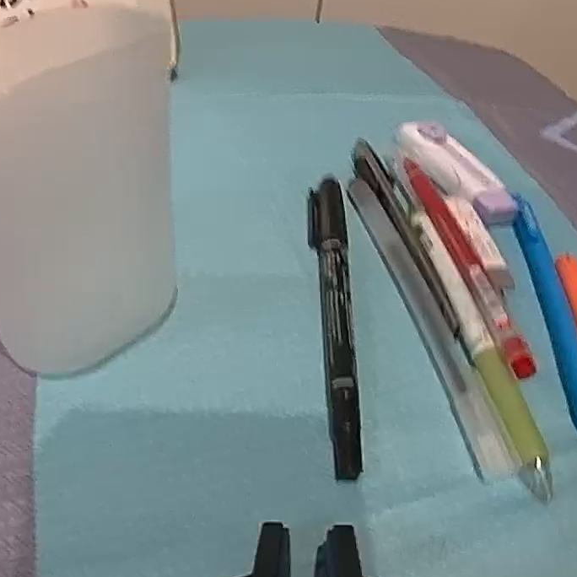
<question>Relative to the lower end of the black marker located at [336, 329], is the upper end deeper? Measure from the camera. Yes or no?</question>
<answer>Yes.</answer>
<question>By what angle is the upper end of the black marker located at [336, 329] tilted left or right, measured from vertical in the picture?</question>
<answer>Left by 5 degrees.</answer>
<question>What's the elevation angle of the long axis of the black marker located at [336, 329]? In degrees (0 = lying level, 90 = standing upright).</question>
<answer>0 degrees.</answer>
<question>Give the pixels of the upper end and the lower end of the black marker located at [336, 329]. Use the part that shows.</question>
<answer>[323, 177] and [348, 481]</answer>
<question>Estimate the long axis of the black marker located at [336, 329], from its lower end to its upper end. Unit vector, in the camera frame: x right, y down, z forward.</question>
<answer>[-0.01, -0.70, 0.71]</answer>
